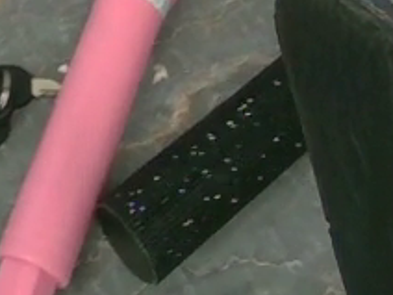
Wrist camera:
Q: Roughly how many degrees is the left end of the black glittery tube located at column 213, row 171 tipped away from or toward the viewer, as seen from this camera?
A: 24 degrees toward.
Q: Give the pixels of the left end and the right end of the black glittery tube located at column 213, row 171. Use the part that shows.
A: column 117, row 254 and column 306, row 89
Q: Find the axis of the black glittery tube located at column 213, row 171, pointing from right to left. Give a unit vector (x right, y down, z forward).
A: [-0.71, 0.58, -0.41]
